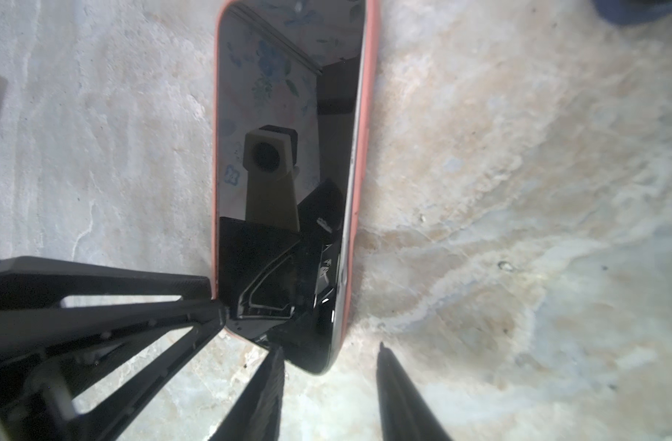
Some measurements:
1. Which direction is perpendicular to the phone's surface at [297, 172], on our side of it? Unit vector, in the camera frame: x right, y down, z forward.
(-0.25, 0.11, -0.96)
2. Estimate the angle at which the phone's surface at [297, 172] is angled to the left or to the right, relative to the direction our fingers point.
to the left by 17 degrees
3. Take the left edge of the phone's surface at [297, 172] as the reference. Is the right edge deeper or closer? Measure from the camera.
closer
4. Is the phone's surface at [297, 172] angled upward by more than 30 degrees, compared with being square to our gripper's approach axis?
no
